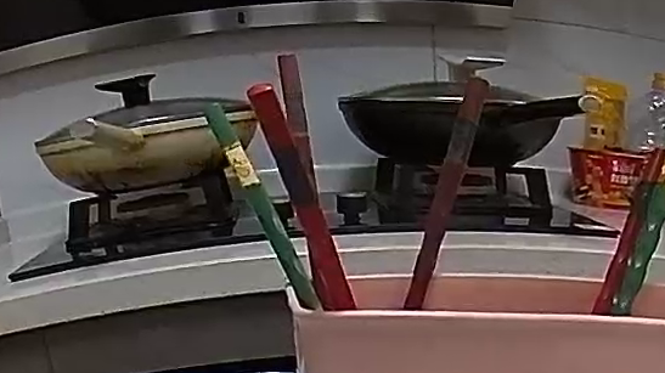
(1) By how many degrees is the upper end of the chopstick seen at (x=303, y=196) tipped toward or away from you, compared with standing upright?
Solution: 21 deg toward
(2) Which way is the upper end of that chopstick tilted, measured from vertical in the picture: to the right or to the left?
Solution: left
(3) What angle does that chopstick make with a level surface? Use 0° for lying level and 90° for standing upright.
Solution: 66 deg
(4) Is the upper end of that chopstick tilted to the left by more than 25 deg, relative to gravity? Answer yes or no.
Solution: no
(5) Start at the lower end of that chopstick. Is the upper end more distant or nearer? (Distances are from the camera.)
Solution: nearer
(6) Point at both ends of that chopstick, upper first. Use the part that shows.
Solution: (x=261, y=83) and (x=343, y=311)
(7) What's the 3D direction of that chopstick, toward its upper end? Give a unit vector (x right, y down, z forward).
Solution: [-0.25, -0.86, -0.44]
